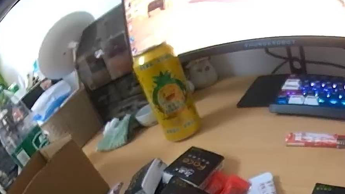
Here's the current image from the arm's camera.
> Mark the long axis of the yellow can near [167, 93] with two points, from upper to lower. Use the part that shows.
[149, 48] and [186, 138]
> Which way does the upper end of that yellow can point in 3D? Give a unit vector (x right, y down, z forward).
(-0.38, -0.87, -0.30)
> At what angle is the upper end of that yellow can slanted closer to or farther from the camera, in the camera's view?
17° closer to the camera
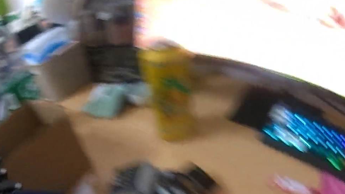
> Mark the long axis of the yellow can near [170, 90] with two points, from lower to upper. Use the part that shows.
[178, 140] and [162, 42]
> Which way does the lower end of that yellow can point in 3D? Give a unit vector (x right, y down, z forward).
(0.15, 0.87, 0.48)
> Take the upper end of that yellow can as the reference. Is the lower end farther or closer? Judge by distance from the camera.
Farther
